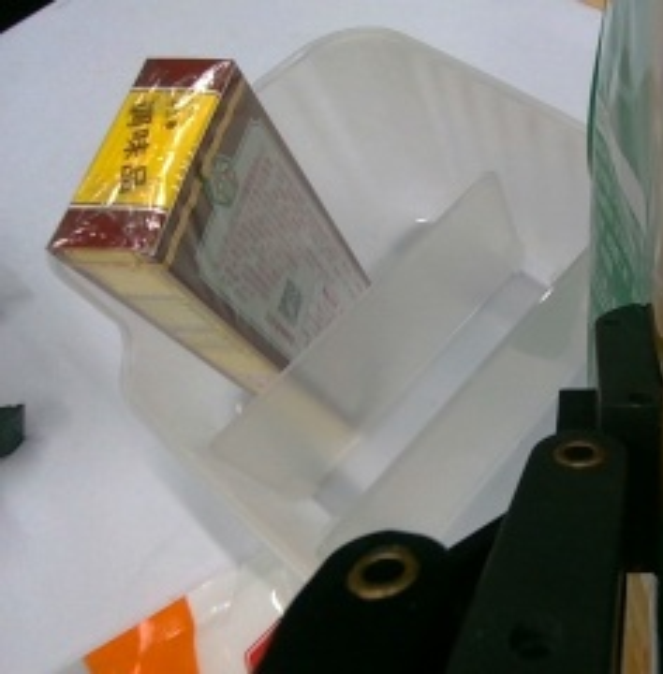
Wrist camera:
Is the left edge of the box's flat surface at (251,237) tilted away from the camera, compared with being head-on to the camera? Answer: No.
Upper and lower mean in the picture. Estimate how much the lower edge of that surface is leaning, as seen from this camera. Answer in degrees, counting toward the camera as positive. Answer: -1
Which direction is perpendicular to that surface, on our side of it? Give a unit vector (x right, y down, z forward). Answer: x=0.90, y=0.05, z=-0.43
